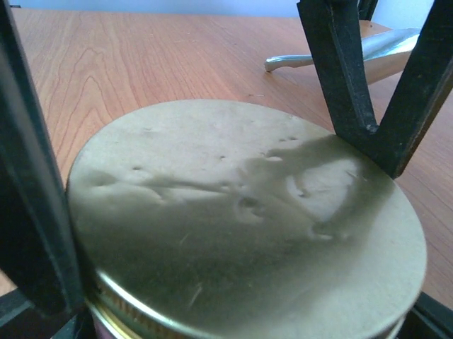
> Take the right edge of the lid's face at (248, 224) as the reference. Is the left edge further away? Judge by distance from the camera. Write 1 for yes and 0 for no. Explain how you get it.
Normal (right, down, forward): [0.17, -0.75, -0.64]
Result: 0
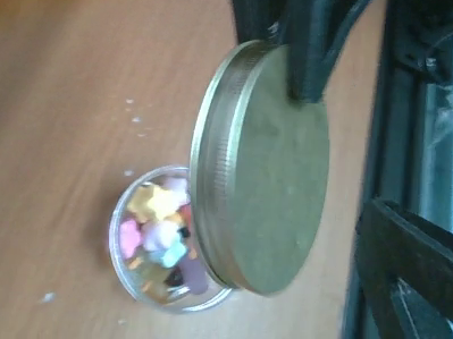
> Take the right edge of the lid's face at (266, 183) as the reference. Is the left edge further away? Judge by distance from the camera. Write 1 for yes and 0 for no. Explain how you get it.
Normal (right, down, forward): [0.86, 0.14, -0.50]
Result: 0
